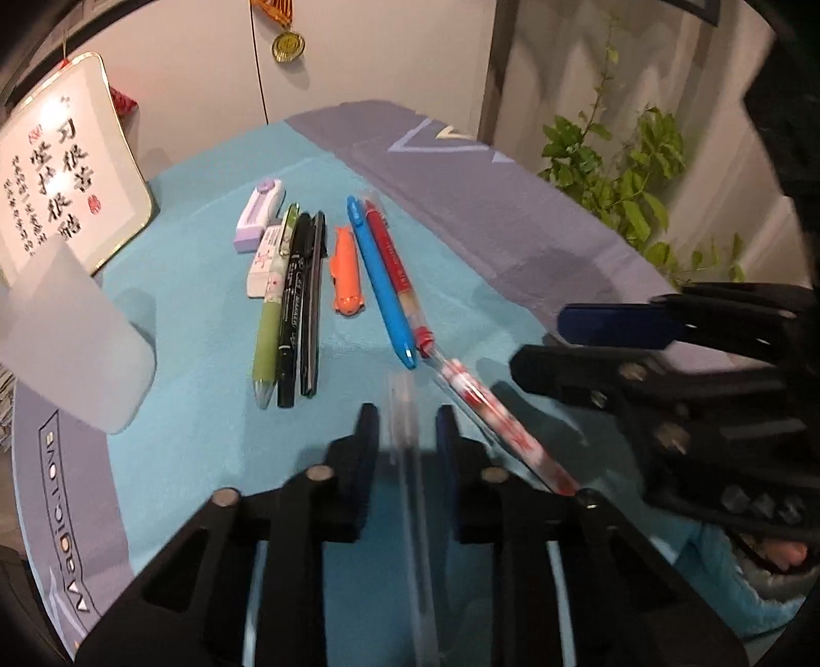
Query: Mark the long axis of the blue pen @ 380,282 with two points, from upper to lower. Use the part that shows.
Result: 349,196 and 412,368
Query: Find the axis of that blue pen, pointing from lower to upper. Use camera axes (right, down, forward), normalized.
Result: [-0.32, -0.82, 0.48]
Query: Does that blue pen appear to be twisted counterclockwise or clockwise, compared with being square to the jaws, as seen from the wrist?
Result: counterclockwise
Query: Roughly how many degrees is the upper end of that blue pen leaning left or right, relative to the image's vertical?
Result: 20 deg left
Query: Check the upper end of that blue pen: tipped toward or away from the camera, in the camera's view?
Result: away from the camera
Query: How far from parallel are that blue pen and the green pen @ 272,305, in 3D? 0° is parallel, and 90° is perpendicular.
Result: 14 deg
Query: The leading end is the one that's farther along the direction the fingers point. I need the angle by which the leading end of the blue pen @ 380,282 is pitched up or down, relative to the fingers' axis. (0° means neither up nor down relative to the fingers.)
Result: 44 deg up
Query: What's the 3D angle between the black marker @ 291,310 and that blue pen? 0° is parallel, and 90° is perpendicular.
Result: 12 deg
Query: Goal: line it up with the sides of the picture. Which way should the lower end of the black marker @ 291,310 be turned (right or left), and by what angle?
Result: turn it 5 deg right
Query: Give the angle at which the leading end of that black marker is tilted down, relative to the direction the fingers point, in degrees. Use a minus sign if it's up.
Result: -45
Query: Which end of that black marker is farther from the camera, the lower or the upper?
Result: the upper end
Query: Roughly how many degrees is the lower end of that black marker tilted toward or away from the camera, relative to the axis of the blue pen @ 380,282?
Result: 4 deg away from the camera
